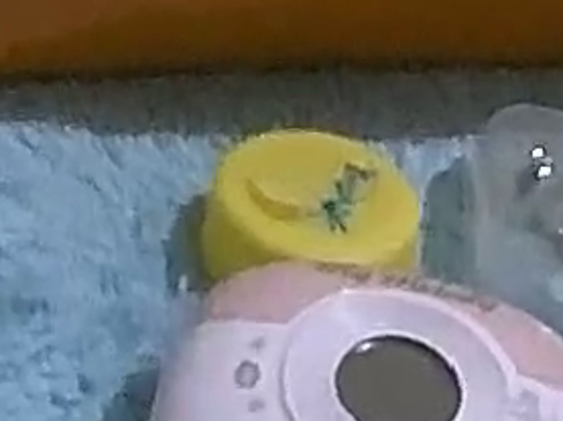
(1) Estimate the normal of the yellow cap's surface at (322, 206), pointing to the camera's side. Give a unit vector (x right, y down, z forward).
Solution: x=0.17, y=-0.69, z=-0.71
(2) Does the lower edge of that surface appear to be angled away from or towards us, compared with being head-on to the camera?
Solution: Towards.
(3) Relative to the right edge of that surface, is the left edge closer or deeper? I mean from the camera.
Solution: Closer.
